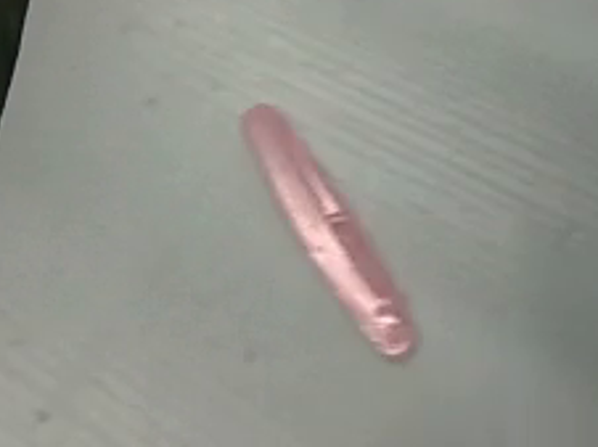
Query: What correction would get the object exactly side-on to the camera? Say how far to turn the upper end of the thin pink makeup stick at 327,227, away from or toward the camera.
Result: Turn it toward the camera by 8°
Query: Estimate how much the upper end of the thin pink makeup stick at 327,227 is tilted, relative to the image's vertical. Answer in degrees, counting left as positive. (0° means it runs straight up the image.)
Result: 32
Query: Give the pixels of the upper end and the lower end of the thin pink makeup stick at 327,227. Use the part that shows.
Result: 251,108 and 409,355
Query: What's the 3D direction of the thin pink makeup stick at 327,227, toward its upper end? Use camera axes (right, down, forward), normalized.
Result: x=-0.55, y=-0.82, z=0.15
